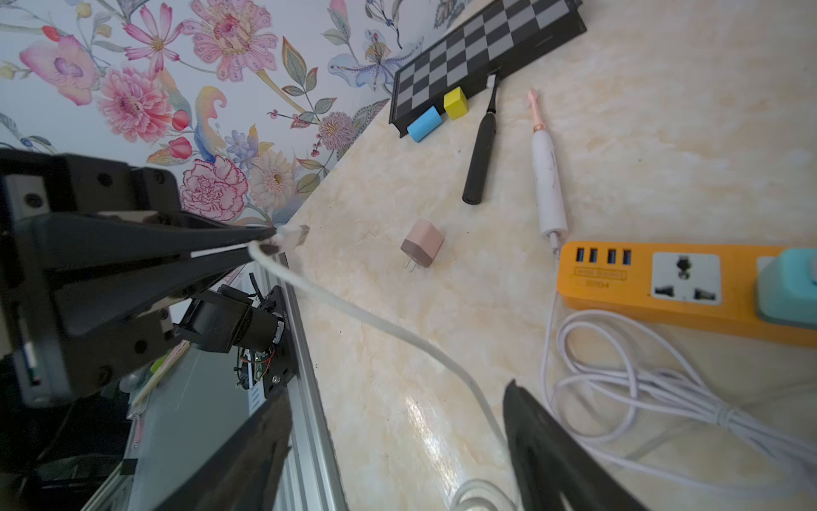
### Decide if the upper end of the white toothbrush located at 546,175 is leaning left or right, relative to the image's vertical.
left

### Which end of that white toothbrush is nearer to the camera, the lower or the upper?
lower

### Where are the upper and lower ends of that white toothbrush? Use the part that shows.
533,87 and 559,258

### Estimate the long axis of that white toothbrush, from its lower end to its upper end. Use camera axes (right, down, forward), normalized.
(0.12, -0.87, 0.47)

